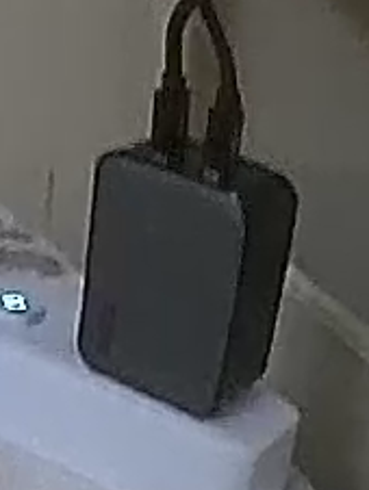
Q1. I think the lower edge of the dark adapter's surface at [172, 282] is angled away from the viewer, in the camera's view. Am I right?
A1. yes

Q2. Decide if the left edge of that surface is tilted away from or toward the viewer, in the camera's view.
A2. away

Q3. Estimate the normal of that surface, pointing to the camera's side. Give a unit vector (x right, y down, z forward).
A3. x=-0.32, y=0.30, z=-0.90

